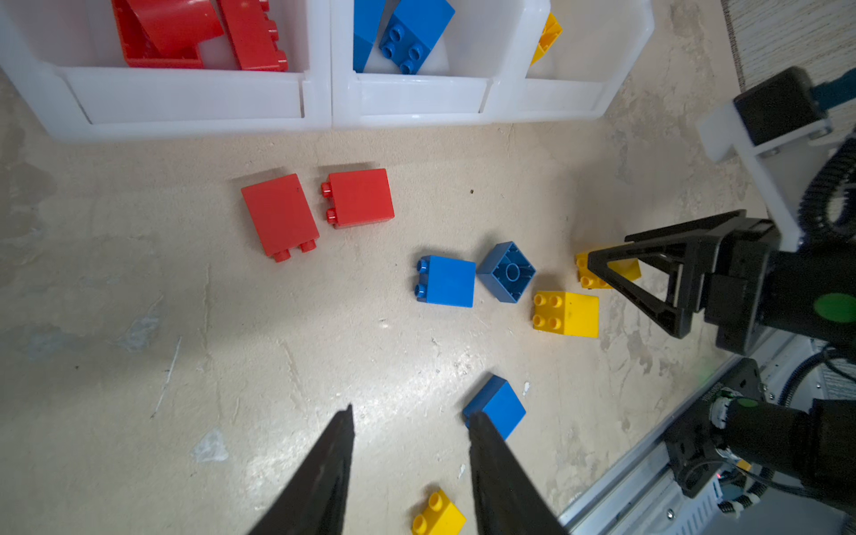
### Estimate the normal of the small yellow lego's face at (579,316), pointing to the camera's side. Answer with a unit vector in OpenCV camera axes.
x=0.41, y=-0.05, z=-0.91

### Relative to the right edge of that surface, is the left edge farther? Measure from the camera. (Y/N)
N

